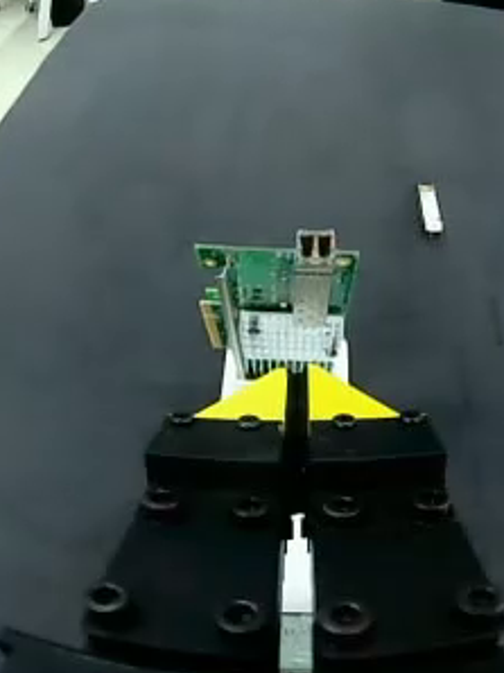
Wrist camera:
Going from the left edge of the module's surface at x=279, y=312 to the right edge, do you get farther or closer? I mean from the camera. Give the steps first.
Normal (right, down, forward): (-0.20, 0.80, -0.56)
Result: closer
